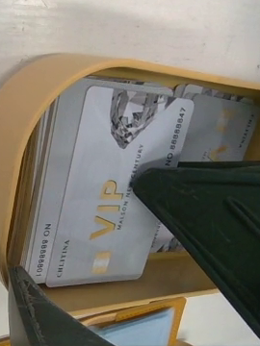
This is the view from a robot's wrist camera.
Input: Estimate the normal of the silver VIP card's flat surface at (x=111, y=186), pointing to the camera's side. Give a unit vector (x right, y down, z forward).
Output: [0.63, 0.32, -0.71]
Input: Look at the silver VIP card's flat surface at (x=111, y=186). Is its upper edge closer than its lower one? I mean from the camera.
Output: Yep
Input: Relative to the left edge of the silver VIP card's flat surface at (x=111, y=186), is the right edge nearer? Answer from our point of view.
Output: Nope
